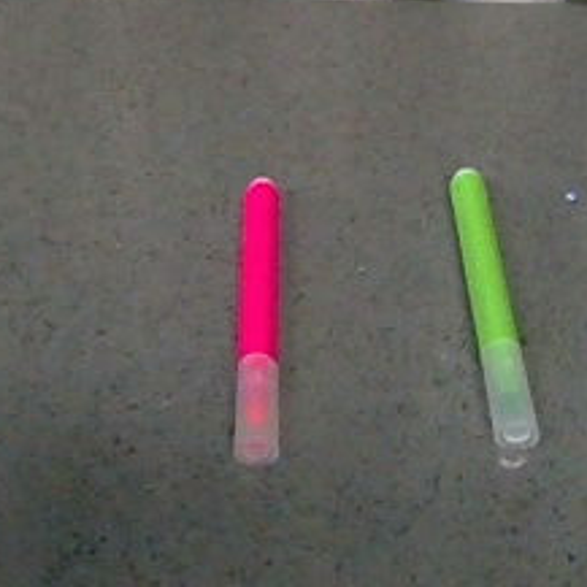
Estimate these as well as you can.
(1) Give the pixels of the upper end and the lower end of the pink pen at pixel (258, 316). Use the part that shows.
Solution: (261, 179) and (255, 464)
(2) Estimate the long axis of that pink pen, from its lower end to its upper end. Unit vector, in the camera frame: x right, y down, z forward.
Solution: [-0.01, -0.73, 0.68]
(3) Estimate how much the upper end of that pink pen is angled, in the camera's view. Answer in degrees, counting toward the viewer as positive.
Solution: -42
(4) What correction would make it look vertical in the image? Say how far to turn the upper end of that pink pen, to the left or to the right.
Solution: turn it 1 deg left
